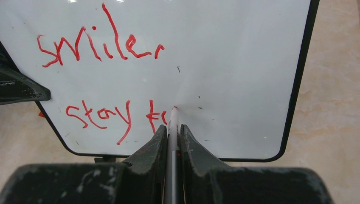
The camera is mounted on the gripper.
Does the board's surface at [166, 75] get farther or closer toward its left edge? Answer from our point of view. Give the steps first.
Normal (right, down, forward): x=-0.16, y=0.54, z=-0.83
Result: farther
